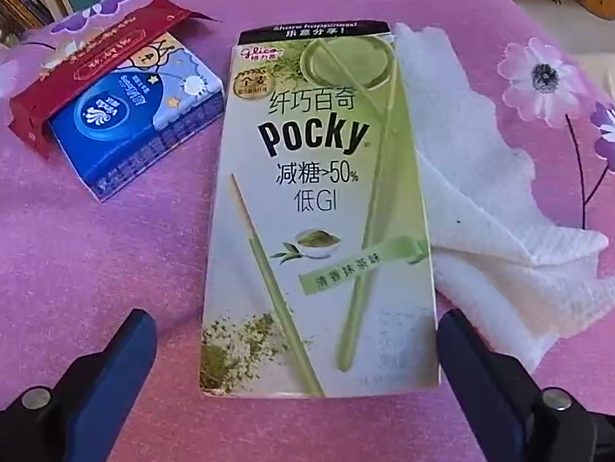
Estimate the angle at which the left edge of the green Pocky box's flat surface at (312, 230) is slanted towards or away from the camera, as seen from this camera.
away from the camera by 5 degrees

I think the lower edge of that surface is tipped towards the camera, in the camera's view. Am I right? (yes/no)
yes

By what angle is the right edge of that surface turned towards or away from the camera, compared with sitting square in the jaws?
towards the camera by 7 degrees

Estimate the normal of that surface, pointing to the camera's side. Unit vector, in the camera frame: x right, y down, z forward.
[-0.09, -0.40, -0.91]

